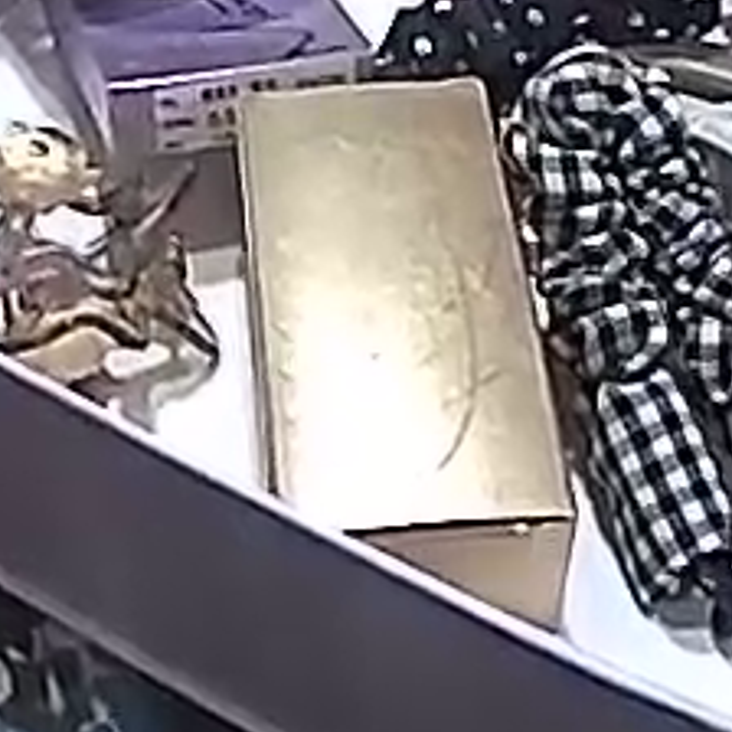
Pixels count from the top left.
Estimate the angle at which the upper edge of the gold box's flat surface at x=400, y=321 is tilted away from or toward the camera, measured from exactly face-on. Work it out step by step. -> Normal (right, down, forward): [0.04, -0.66, -0.75]
Result: Away by 42°
